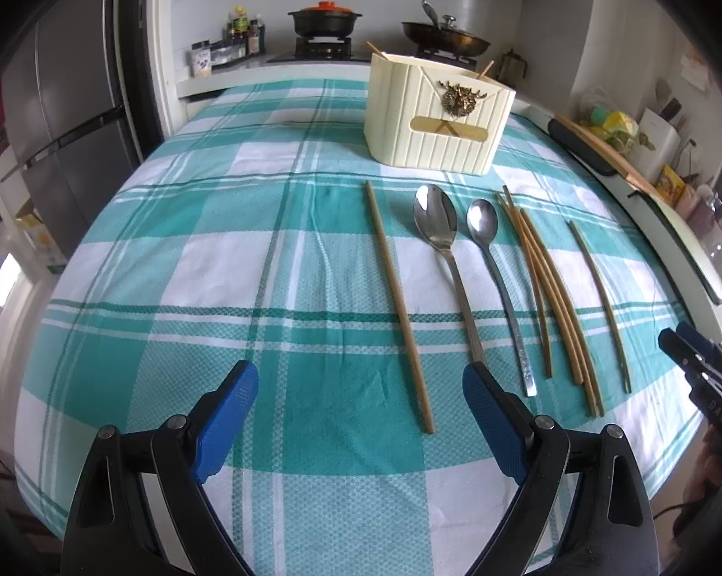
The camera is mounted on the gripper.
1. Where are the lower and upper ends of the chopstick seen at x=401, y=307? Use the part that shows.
x=430, y=434 and x=365, y=181
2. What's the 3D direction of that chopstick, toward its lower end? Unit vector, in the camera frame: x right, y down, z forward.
[0.14, 0.80, -0.59]
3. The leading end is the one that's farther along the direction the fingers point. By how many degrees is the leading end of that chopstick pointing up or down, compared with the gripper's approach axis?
38° up
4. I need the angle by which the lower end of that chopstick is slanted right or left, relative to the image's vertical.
14° right
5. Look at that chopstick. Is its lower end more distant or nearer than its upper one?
nearer
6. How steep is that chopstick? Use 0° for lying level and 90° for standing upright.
0°
